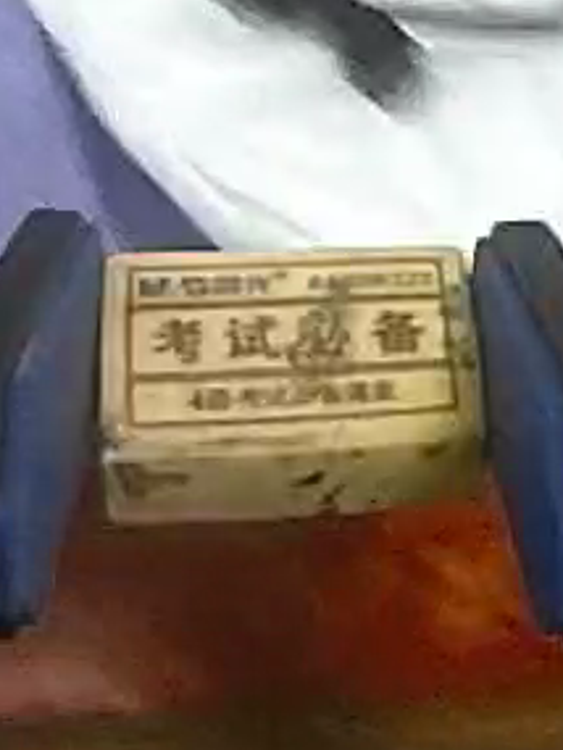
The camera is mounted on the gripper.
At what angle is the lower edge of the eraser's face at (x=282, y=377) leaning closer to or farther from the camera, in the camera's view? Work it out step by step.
Normal (right, down, forward): [-0.05, -0.40, -0.92]
Result: 23 degrees closer
